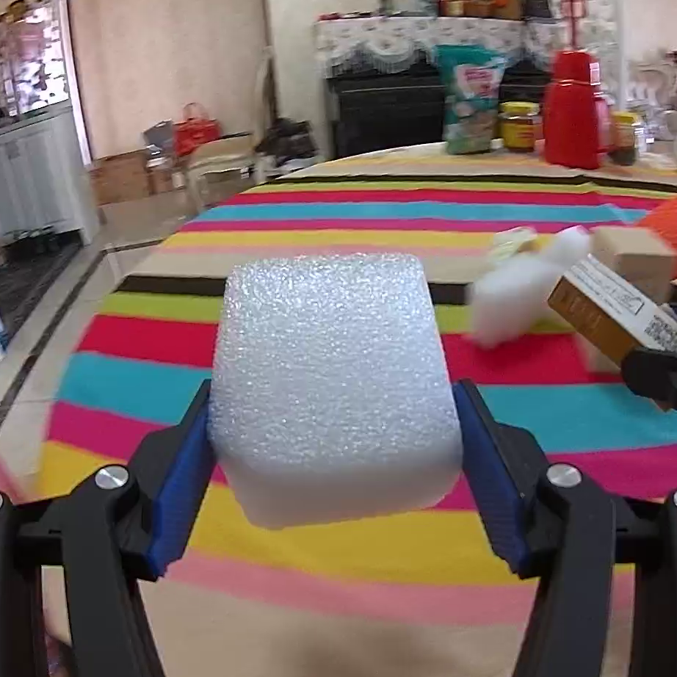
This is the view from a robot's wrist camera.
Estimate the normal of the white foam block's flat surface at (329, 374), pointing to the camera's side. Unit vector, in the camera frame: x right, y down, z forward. (0.01, -0.54, -0.84)
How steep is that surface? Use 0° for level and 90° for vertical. 23 degrees.
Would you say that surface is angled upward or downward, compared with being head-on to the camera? Up.
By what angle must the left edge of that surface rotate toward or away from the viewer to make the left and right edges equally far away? 0 degrees.
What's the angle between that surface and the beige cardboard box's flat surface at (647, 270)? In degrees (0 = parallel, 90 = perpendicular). 65 degrees.
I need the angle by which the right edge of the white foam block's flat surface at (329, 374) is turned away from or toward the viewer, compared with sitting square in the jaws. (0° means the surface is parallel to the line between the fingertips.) 0 degrees.
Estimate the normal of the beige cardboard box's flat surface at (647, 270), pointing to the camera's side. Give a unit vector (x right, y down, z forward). (-0.19, 0.51, -0.84)
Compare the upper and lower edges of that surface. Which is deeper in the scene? Lower.
